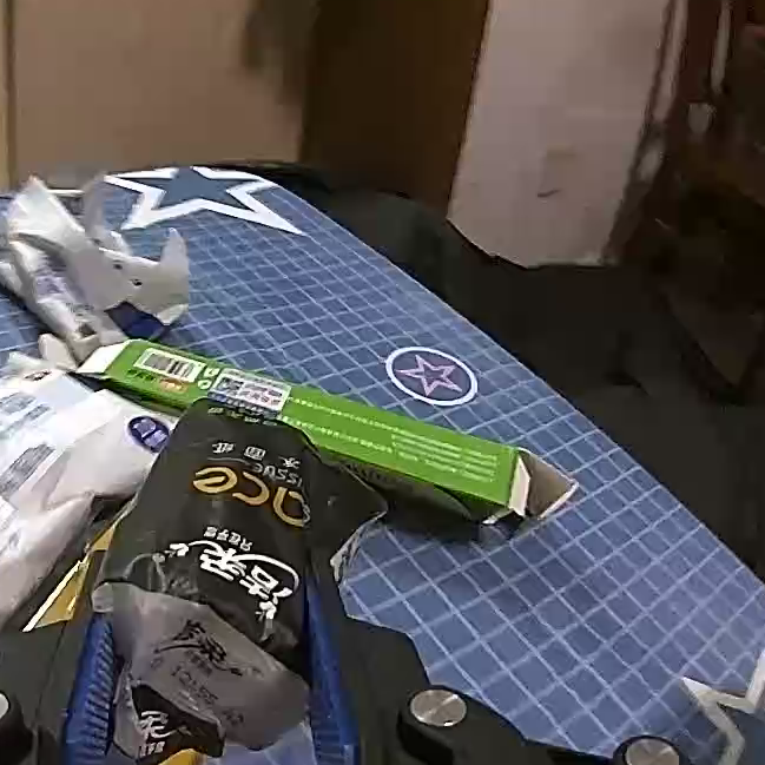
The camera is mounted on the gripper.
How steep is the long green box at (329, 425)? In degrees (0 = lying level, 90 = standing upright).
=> 0°.
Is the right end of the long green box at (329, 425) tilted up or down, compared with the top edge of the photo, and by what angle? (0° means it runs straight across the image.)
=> Down by 19°.
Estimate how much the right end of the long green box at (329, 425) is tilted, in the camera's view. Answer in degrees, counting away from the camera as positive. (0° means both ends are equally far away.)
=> -7
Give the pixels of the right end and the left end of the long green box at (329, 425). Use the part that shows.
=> (569, 506) and (88, 343)
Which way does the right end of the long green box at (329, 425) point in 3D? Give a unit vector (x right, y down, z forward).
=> x=0.95, y=0.31, z=-0.05
